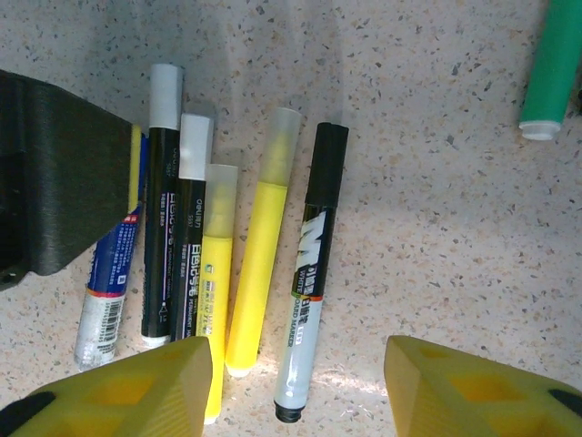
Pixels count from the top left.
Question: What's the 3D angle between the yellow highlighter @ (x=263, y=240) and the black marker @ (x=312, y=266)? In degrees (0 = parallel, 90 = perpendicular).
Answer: 4 degrees.

